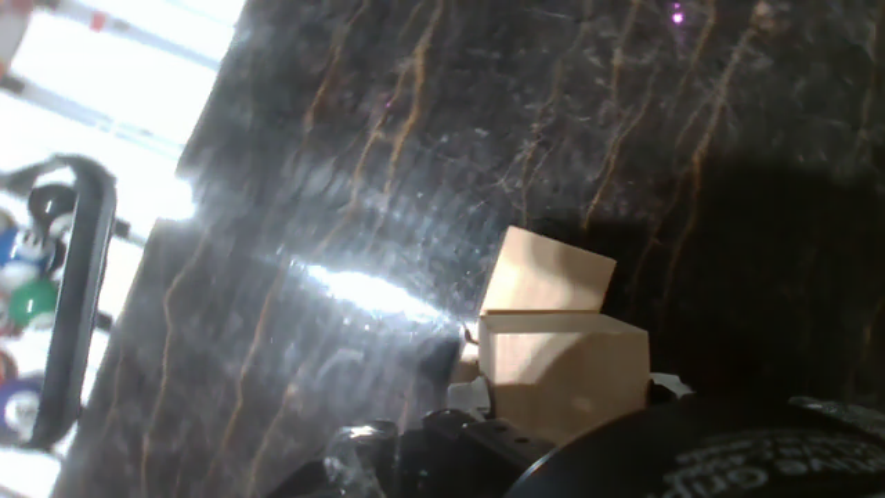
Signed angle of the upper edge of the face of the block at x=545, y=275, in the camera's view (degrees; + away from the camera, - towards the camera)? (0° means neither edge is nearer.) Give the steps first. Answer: Normal (right, down, forward): (-0.02, -0.05, -1.00)
Result: 0
